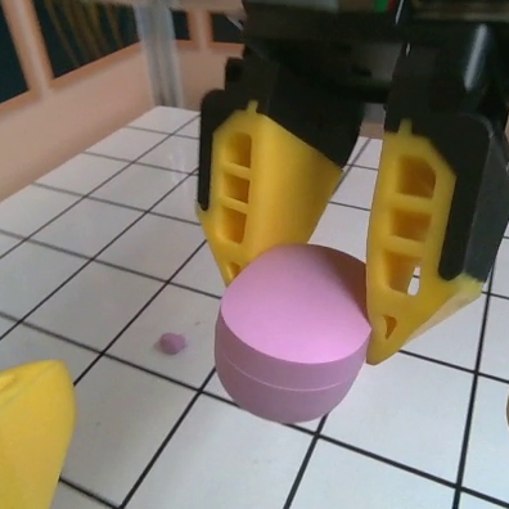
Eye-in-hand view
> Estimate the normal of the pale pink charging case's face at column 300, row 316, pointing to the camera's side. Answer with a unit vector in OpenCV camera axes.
(0.09, -0.82, -0.56)
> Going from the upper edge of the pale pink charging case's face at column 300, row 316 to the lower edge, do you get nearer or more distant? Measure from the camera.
nearer
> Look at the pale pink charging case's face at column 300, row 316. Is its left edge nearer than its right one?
yes
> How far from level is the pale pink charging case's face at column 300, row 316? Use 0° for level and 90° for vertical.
10°
